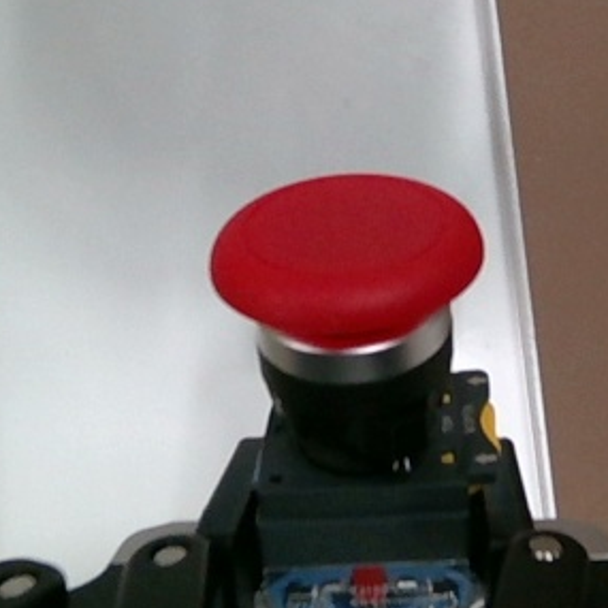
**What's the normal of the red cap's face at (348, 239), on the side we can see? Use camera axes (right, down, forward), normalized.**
(-0.08, -0.78, -0.62)

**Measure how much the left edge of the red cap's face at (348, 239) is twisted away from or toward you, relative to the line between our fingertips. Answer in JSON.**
{"direction": "toward", "degrees": 1}

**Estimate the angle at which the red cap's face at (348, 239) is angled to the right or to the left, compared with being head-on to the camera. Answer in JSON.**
{"direction": "left", "degrees": 5}

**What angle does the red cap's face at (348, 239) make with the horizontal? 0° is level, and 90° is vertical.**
61 degrees.

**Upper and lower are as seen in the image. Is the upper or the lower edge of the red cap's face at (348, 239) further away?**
The upper edge.

